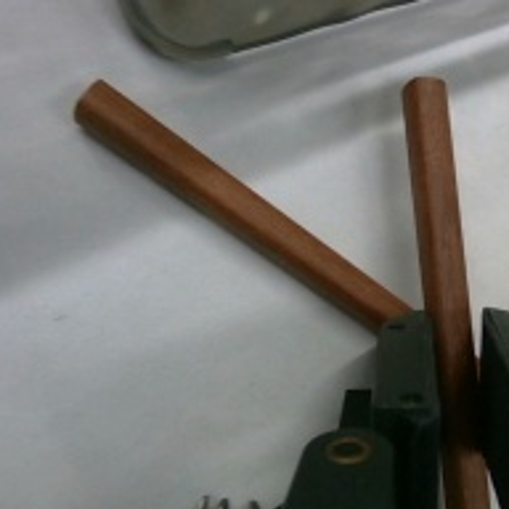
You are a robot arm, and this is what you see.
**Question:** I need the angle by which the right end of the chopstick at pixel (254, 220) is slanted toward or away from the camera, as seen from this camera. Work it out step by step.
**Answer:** Ends: right (399, 322); left (81, 97)
Axis, left to right (right, down, forward): (0.82, 0.57, 0.00)
Result: 2 deg toward

